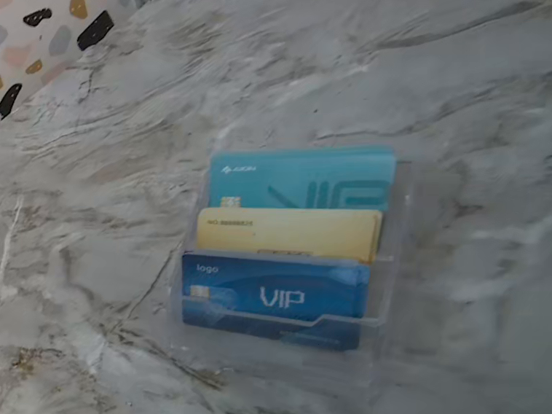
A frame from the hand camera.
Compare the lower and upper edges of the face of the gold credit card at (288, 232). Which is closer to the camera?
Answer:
the lower edge
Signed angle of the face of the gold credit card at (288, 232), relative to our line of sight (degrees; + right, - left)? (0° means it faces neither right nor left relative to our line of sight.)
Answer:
-8
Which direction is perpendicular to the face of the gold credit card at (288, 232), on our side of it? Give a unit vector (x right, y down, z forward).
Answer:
(-0.15, -0.23, -0.96)
